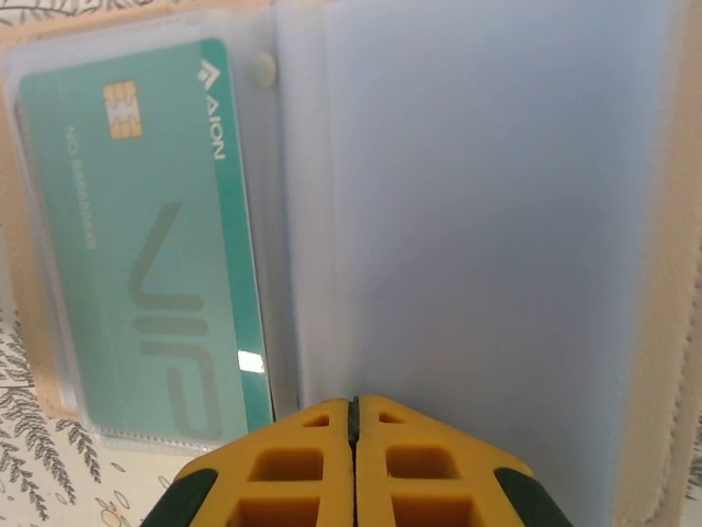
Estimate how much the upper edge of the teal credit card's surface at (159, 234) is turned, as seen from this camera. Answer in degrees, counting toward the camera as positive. 13
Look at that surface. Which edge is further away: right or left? the left edge
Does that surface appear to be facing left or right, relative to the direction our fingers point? left
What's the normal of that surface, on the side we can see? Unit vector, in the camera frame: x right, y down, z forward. (-0.26, 0.23, -0.94)
